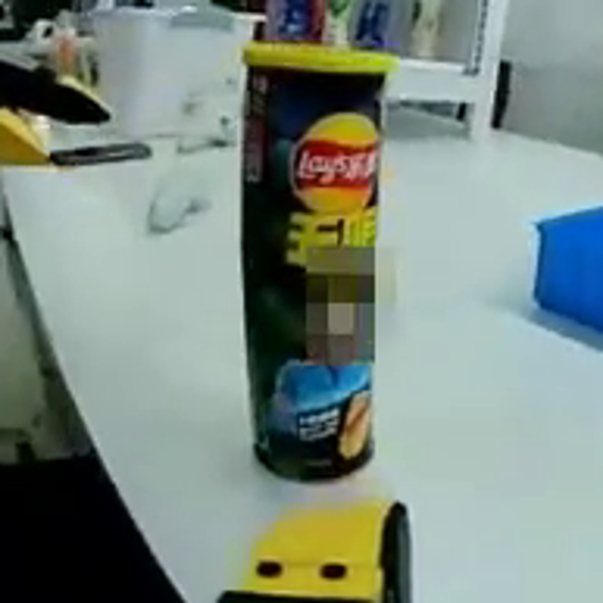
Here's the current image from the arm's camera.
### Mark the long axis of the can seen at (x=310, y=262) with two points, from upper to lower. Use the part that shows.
(x=320, y=45) and (x=320, y=479)

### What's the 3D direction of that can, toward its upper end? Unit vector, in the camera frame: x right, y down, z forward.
x=-0.01, y=-0.92, z=-0.38

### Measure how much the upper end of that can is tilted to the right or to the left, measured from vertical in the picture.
0°

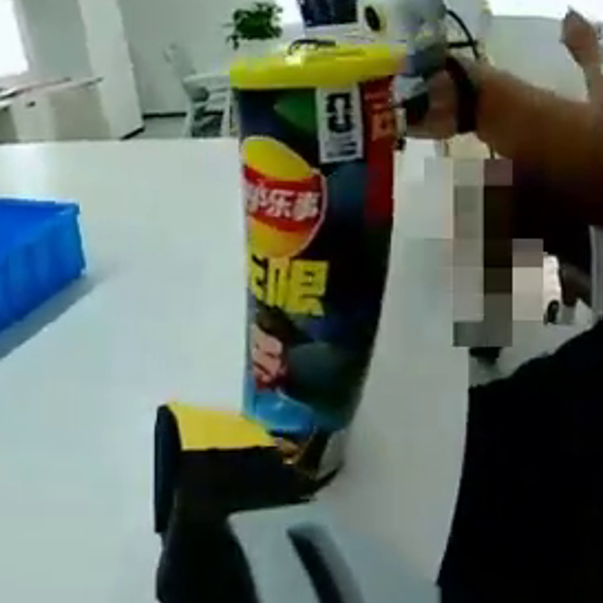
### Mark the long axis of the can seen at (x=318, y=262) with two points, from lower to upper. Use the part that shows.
(x=289, y=476) and (x=301, y=46)

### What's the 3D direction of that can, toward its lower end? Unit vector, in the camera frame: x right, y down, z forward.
x=-0.01, y=0.85, z=0.53

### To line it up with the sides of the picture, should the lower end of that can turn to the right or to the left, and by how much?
turn it 2° right

